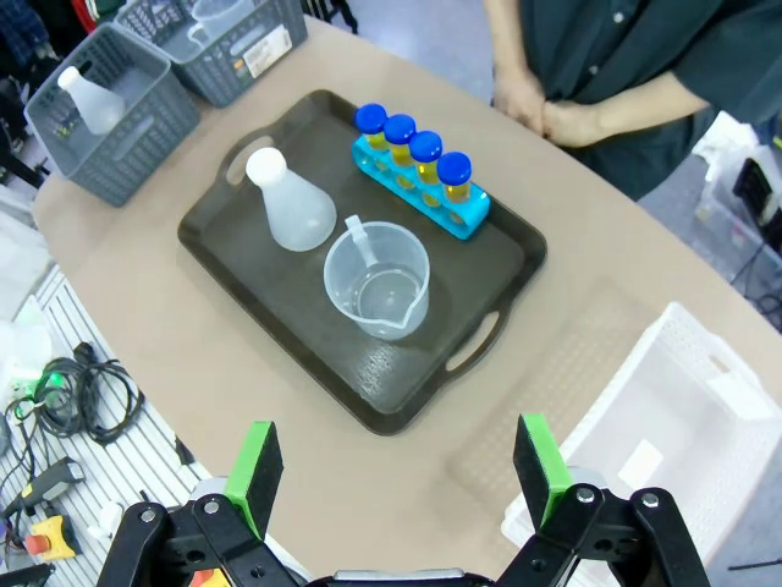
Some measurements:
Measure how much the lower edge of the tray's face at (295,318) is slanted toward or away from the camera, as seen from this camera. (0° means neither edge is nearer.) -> 13 degrees toward.
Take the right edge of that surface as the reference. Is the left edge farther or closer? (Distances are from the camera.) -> Farther.
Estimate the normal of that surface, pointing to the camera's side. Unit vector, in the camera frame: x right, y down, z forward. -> (-0.12, -0.27, -0.95)
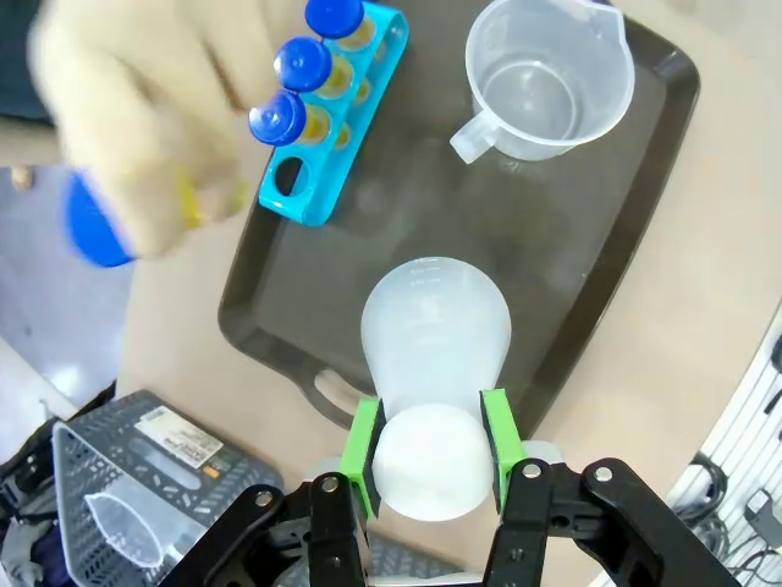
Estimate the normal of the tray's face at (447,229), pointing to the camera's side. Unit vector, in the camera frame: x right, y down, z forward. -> (-0.18, 0.20, -0.96)
